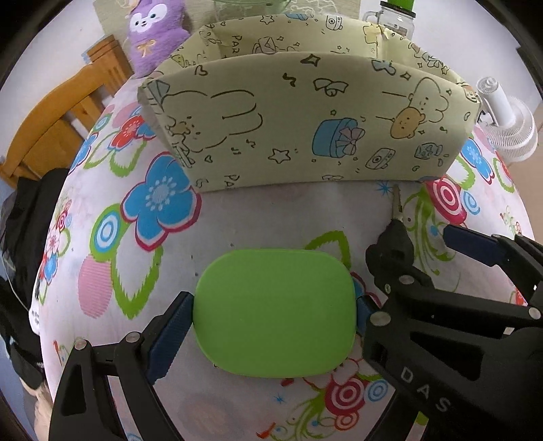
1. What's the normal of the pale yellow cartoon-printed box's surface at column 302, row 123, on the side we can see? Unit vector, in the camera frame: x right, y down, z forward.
[0.05, 0.90, -0.43]
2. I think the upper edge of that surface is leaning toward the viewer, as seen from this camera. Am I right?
yes
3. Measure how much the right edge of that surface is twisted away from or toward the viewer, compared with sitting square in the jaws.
away by 3 degrees
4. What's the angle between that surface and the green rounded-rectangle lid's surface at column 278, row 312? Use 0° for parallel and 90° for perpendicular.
90 degrees
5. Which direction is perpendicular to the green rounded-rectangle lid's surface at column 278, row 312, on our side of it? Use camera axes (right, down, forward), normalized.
[-0.01, -0.43, -0.90]
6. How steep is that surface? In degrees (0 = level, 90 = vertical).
3 degrees
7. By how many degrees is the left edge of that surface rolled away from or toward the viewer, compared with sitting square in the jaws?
away by 1 degree
